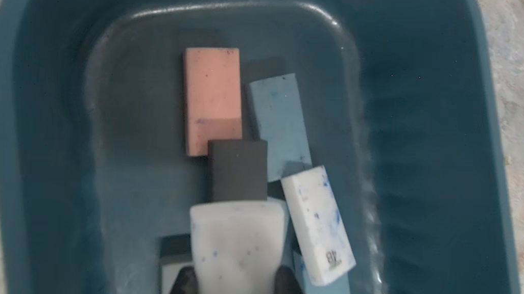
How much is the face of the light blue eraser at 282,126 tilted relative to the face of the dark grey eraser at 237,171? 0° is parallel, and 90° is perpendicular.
3 degrees

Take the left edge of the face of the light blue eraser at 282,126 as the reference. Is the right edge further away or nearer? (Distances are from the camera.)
further away

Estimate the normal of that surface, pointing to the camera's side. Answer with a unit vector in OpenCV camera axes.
x=0.39, y=0.11, z=-0.91

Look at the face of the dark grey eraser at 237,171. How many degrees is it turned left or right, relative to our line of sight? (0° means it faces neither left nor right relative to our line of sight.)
20 degrees right

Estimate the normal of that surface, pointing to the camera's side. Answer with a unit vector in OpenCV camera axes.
x=0.40, y=0.07, z=-0.91

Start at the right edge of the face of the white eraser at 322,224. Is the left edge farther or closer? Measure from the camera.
closer

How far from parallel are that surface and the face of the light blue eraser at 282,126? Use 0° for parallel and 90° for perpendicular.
24 degrees

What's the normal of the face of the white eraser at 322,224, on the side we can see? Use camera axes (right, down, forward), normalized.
x=0.59, y=-0.22, z=-0.77

